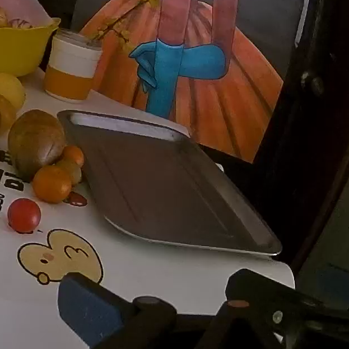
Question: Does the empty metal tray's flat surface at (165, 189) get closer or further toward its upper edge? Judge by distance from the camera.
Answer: further

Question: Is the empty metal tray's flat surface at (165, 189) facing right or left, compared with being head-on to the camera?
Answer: right

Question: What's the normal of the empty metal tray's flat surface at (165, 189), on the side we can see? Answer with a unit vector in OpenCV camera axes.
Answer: [0.36, -0.87, -0.33]

